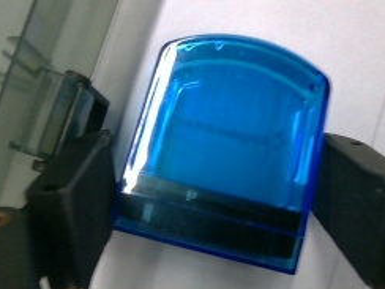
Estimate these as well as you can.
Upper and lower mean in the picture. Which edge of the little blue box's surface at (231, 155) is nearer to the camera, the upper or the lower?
the lower edge
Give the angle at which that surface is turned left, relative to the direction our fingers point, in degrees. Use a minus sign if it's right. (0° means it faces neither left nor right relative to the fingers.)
1
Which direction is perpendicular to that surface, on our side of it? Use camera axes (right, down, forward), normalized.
(-0.02, -0.27, -0.96)
